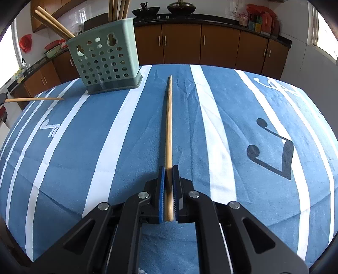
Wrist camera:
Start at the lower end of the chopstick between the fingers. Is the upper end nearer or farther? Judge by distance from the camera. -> Farther
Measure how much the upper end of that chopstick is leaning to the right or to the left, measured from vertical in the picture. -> 0°
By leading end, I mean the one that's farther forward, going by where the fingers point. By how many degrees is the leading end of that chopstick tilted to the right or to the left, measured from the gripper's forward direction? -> 0°
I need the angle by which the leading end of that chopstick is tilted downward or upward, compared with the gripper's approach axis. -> 34° upward
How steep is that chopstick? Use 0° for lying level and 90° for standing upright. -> 3°
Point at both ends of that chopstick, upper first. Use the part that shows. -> (169, 75) and (168, 220)
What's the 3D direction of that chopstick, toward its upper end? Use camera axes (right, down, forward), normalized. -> [0.01, -0.75, 0.66]
